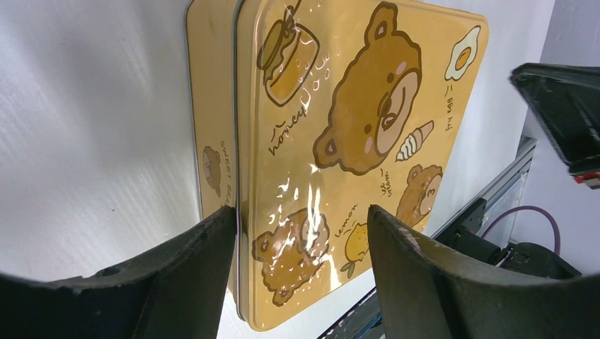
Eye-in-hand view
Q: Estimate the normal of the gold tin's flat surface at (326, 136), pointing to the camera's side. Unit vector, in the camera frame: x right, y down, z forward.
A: (0.61, 0.39, -0.69)
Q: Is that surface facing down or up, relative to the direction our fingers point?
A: up
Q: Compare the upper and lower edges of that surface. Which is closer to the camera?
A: the upper edge
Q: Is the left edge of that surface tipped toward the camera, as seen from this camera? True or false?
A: true
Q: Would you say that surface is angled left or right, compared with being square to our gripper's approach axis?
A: right
